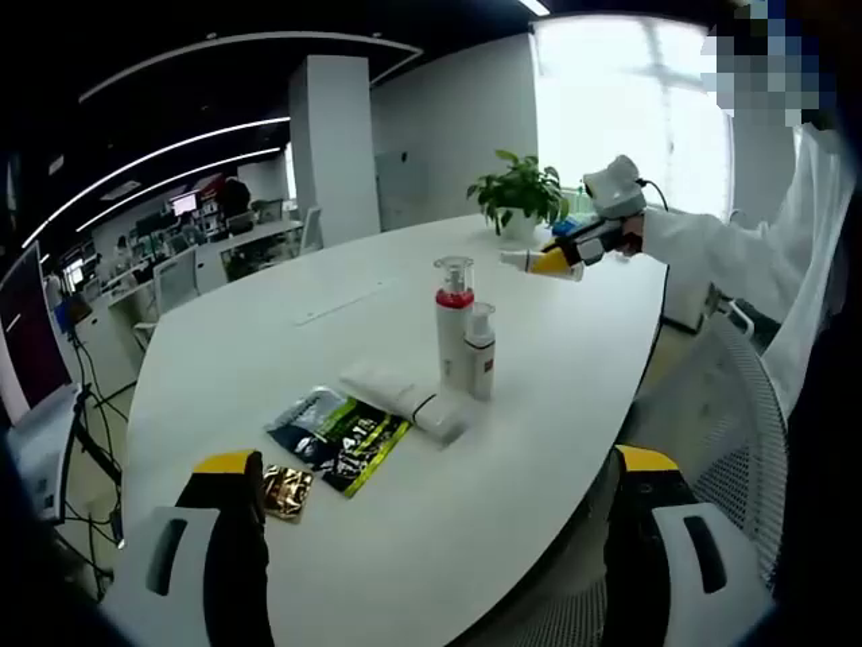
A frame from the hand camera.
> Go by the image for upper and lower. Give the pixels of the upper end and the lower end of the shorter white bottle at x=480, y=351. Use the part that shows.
x=479, y=302 and x=481, y=399
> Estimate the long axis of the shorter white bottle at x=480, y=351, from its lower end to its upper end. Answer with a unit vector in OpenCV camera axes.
(-0.11, -0.90, -0.42)
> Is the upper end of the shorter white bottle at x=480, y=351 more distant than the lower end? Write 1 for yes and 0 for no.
0
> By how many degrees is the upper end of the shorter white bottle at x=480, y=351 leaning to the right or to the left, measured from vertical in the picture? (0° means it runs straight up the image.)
2° to the left
